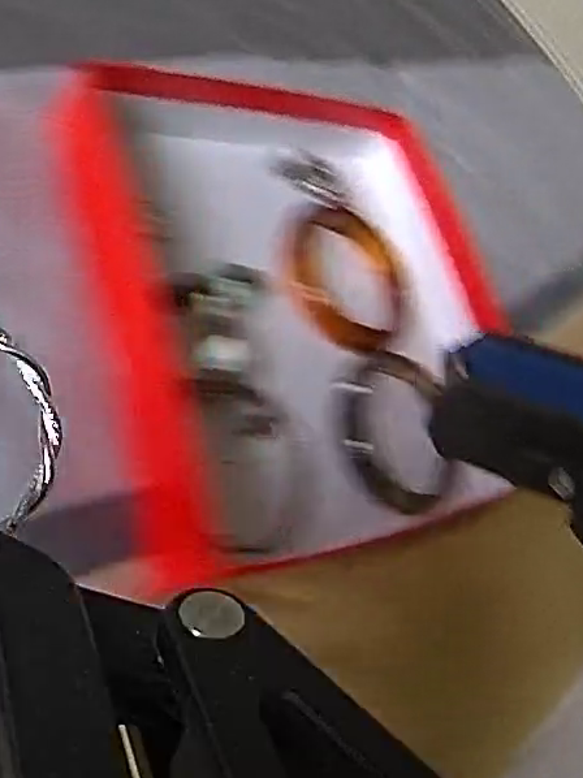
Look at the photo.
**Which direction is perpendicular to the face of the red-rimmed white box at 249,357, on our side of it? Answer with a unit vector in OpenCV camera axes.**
x=0.63, y=-0.40, z=-0.66

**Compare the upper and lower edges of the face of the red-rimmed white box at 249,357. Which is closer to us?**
Lower.

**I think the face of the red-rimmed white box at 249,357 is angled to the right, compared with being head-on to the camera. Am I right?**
Yes.

